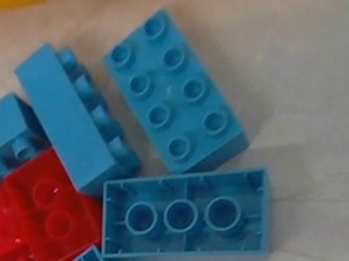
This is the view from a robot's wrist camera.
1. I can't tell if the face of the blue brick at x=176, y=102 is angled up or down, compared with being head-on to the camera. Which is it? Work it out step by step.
Normal (right, down, forward): x=-0.26, y=-0.33, z=-0.91
Result: up
